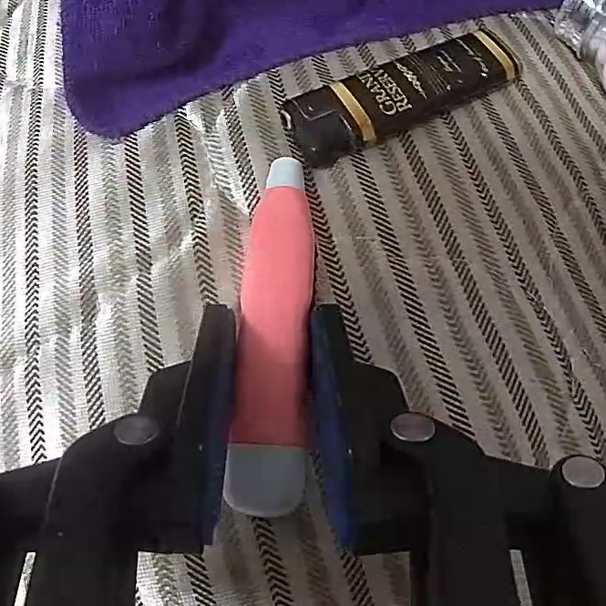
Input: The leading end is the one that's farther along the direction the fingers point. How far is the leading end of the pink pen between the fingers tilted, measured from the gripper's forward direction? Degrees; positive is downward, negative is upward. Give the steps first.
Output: Ends: upper (283, 157); lower (261, 516)
Axis, lower to upper (right, down, forward): [0.03, -0.90, 0.43]
Fingers: [-0.07, -0.47, 0.88]
Result: -37
